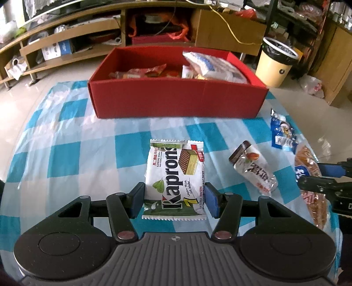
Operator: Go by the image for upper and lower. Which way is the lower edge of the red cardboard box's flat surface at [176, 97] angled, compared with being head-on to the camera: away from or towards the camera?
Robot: Away.
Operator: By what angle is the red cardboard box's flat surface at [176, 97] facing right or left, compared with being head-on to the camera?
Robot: Right by 7 degrees.
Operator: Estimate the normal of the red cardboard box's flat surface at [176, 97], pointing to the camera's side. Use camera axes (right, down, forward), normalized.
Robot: [0.10, 0.77, -0.64]
